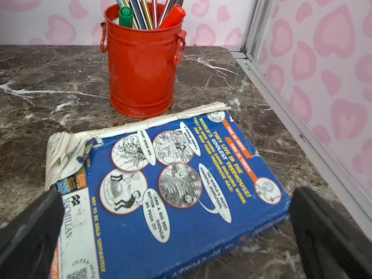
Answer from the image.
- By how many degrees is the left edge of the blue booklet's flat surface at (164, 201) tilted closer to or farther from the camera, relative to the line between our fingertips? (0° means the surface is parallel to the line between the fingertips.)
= Closer by 7 degrees.
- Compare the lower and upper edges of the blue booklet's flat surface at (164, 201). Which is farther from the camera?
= Upper.
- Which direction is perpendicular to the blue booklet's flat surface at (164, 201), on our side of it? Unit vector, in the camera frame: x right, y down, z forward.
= x=0.16, y=-0.63, z=-0.76
